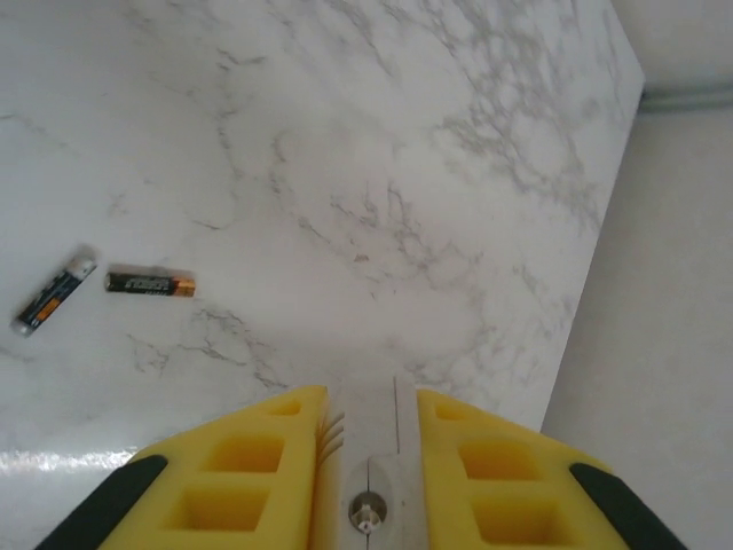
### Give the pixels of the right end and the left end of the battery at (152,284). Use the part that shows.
(195,287) and (105,282)

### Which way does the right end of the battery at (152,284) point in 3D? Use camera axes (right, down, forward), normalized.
(0.75, 0.07, 0.66)

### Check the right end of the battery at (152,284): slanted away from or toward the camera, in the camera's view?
Away.

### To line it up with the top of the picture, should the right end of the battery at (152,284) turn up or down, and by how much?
Turn it 3° up.

